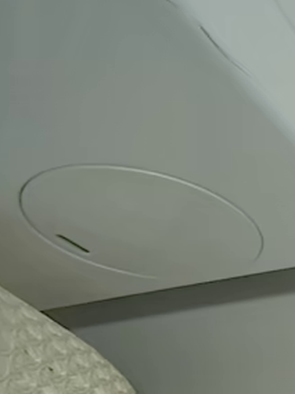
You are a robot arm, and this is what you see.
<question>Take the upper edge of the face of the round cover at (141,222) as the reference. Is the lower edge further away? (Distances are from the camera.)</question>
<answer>Yes.</answer>
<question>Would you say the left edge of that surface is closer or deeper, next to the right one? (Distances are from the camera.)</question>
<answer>Deeper.</answer>
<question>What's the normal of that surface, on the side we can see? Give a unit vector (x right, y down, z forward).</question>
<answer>(-0.19, 0.82, -0.54)</answer>
